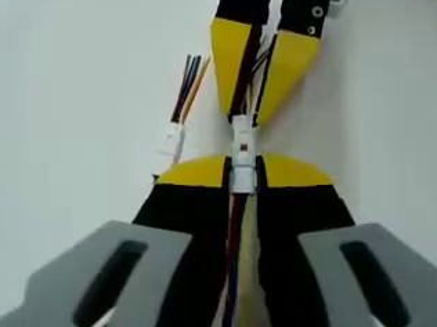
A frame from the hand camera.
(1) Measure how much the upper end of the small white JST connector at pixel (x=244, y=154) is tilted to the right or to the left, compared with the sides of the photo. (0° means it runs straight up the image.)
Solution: 1° to the right.
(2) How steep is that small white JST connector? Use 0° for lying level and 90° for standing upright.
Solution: 6°.
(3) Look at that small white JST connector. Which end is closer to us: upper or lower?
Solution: The lower end.
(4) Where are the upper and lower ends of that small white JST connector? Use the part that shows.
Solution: (x=244, y=115) and (x=243, y=193)
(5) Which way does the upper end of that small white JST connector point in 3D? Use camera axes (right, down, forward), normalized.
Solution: [0.07, -0.86, 0.51]
